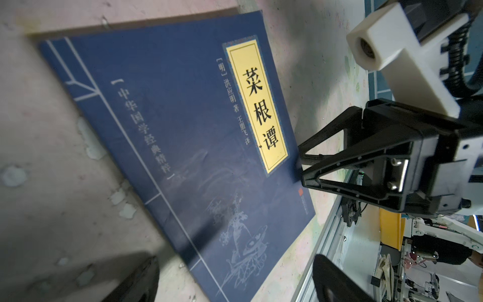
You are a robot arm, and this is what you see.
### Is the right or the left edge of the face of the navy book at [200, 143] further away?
right

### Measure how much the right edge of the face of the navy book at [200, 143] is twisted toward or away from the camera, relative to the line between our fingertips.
away by 38°

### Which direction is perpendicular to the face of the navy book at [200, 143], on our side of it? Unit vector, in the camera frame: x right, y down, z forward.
[0.65, -0.01, -0.76]

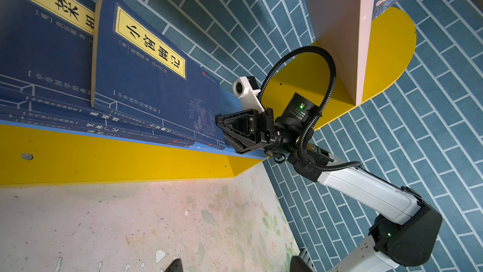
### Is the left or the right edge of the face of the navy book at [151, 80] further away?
right

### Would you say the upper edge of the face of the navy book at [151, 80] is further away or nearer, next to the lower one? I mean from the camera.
further away

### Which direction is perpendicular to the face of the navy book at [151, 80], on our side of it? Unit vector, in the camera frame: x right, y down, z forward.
[0.83, -0.29, -0.47]

